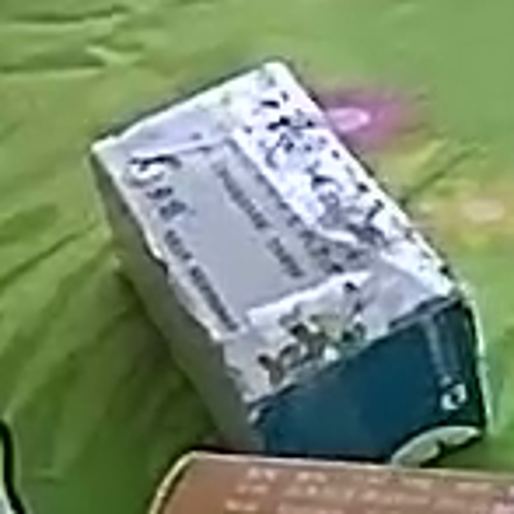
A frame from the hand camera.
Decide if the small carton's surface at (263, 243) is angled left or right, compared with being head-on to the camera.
left
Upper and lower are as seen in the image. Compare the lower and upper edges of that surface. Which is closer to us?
lower
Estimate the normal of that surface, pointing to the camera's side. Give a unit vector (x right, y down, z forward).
(-0.27, -0.75, -0.60)
